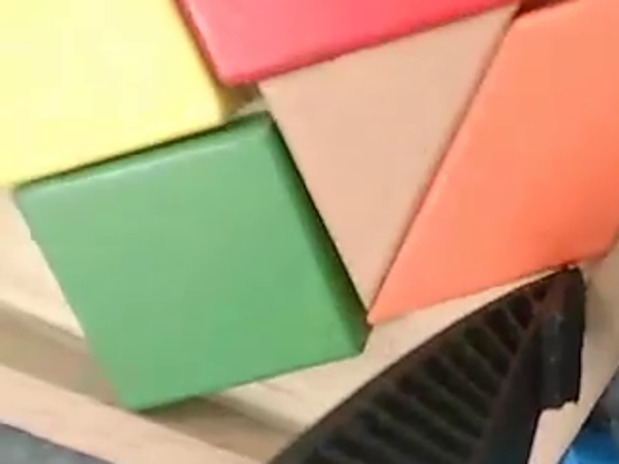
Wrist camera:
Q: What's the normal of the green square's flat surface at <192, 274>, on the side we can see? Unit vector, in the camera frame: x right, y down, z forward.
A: (-0.29, 0.43, -0.86)
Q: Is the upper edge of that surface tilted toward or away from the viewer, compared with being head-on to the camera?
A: Toward the viewer.
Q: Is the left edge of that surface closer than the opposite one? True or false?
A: False.
